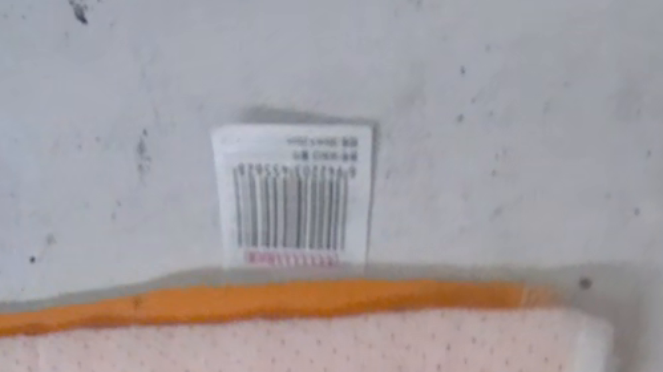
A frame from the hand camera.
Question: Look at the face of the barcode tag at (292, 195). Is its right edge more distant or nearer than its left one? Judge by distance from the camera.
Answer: nearer

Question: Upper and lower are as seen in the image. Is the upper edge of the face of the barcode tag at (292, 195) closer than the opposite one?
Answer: no

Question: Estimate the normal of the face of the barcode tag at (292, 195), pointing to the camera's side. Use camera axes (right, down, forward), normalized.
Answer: (-0.44, -0.31, -0.84)

